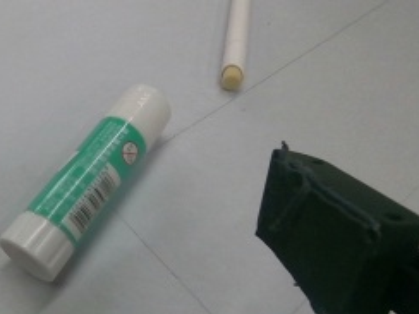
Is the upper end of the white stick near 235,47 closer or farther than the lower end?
farther

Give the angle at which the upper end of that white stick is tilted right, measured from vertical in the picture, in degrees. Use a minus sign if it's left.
7

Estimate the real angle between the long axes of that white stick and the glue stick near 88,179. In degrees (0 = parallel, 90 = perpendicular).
17°

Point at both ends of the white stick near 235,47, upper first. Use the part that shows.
241,0 and 230,90

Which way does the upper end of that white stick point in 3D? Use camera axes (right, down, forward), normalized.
x=0.10, y=-0.74, z=0.67

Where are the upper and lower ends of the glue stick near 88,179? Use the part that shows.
159,92 and 18,265

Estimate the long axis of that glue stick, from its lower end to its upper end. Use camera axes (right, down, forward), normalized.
x=0.39, y=-0.64, z=0.66

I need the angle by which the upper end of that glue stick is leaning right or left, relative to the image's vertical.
right by 39°

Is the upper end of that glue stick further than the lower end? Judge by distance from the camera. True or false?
true

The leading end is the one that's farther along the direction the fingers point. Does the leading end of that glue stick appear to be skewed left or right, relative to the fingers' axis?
right

